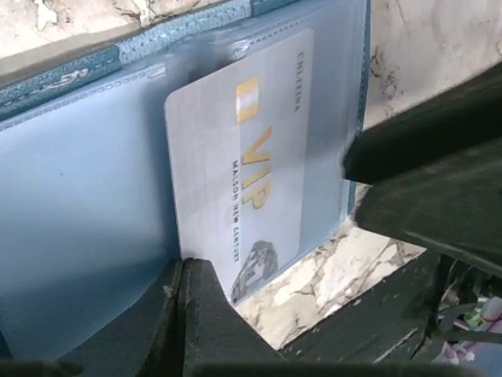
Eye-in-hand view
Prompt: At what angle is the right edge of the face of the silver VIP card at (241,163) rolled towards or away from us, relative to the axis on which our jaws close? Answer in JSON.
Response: {"direction": "away", "degrees": 43}

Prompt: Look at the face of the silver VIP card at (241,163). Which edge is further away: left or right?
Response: the right edge

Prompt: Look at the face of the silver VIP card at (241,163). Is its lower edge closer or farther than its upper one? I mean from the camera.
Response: farther

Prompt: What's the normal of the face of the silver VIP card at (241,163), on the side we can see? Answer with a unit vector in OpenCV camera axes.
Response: x=0.73, y=0.35, z=-0.58

